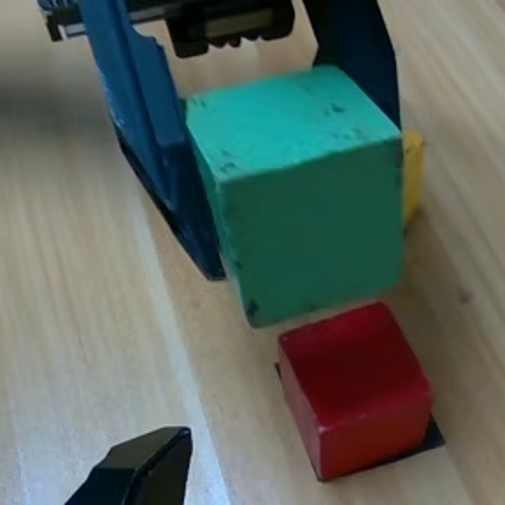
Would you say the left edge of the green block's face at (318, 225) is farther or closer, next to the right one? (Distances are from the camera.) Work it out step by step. Normal (right, down, forward): (0.27, 0.50, -0.82)
Result: Closer
